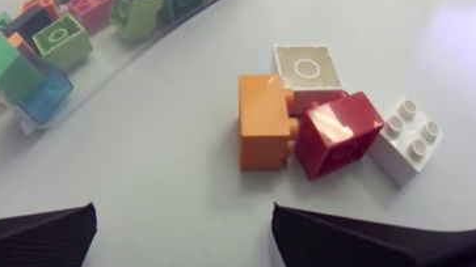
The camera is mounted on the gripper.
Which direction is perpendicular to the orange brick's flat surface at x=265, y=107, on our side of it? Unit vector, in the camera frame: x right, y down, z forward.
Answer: [0.03, -0.52, -0.85]
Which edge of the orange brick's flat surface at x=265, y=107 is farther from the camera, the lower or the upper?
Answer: the upper edge
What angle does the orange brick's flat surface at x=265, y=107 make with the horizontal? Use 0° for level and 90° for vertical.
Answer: 2 degrees
